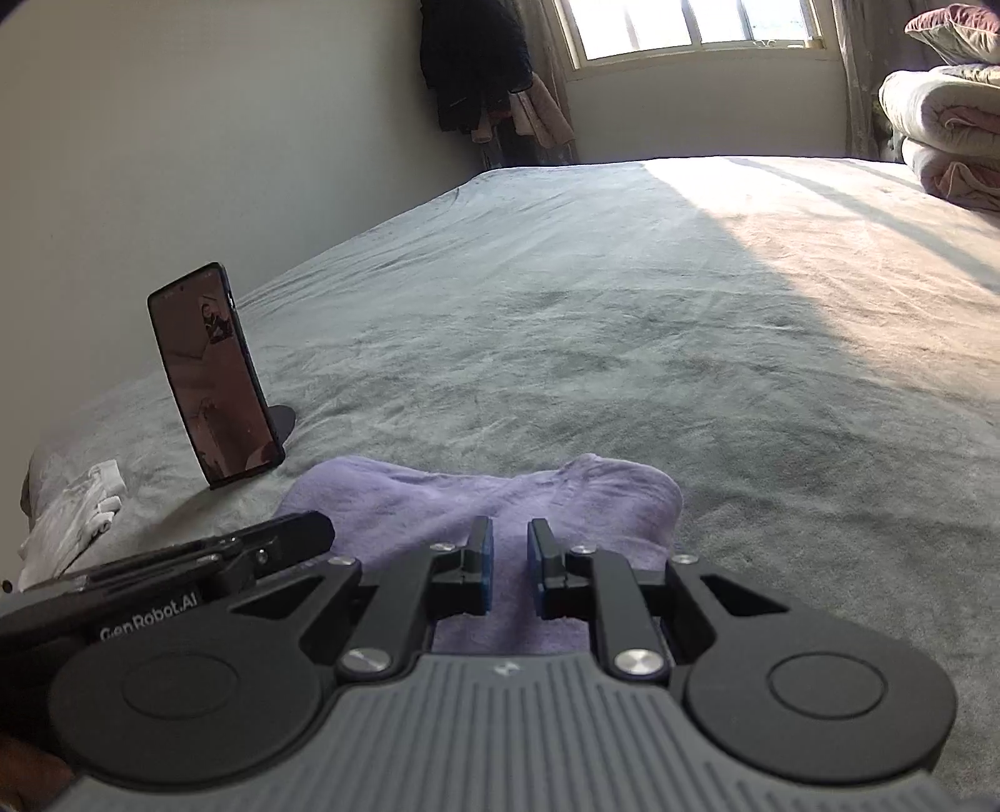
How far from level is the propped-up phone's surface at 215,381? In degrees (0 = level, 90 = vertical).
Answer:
71°.
